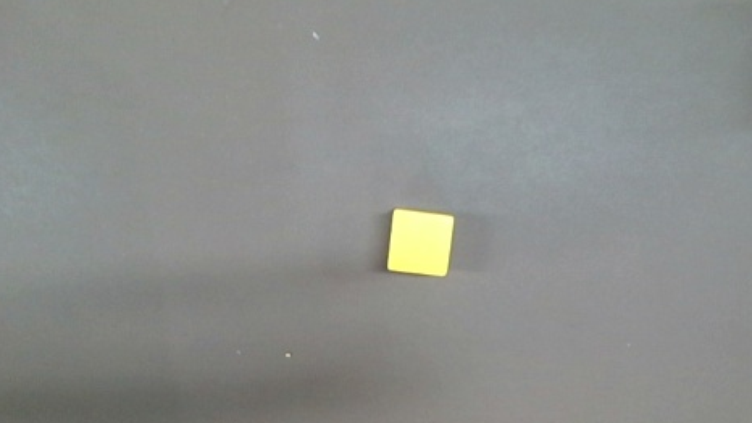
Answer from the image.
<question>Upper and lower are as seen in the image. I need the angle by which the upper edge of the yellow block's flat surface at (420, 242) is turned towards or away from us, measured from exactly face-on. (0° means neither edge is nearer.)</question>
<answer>3 deg towards us</answer>
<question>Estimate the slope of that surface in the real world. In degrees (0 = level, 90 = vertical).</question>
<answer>2 deg</answer>
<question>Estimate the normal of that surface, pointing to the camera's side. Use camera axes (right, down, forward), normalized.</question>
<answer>x=-0.09, y=0.01, z=-1.00</answer>
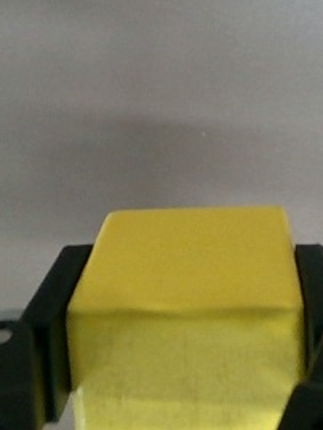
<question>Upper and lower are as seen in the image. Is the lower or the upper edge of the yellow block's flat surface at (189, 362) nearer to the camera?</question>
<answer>the upper edge</answer>
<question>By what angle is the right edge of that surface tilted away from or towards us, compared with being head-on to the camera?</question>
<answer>4 deg towards us</answer>
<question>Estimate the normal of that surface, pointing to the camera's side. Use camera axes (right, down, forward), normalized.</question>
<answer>x=-0.11, y=0.35, z=-0.93</answer>
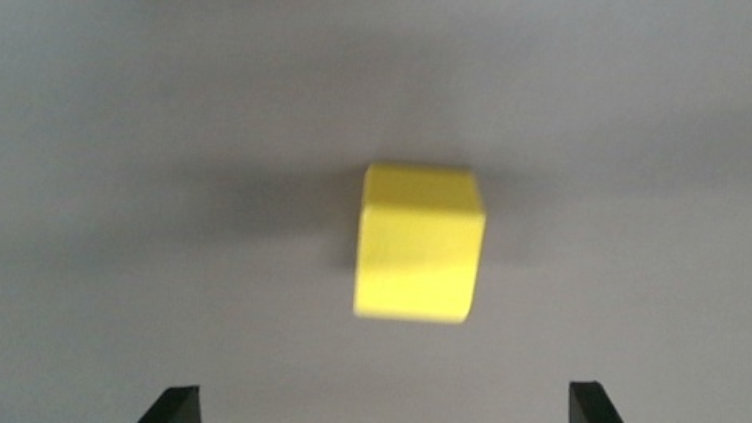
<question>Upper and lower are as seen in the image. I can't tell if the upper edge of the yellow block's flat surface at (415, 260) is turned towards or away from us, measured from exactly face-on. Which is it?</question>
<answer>towards us</answer>
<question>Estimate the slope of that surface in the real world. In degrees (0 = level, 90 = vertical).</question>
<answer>1 deg</answer>
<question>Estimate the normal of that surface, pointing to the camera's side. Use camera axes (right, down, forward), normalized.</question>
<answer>x=-0.05, y=0.41, z=-0.91</answer>
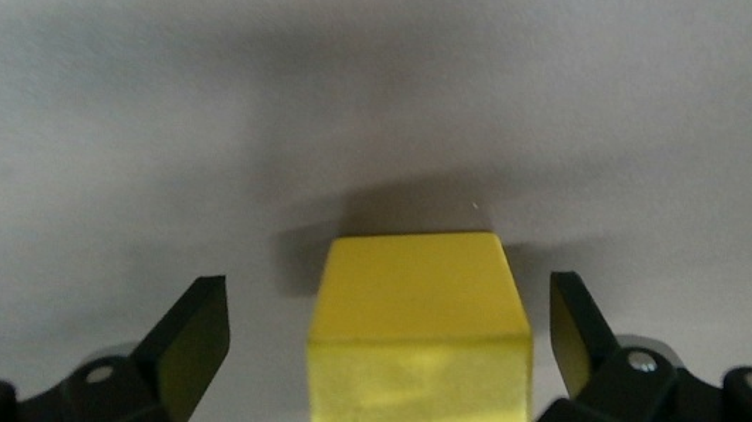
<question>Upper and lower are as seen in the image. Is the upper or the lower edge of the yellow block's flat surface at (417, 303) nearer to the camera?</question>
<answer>the lower edge</answer>
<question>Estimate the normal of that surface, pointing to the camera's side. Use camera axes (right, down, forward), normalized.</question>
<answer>x=-0.07, y=-0.88, z=-0.47</answer>
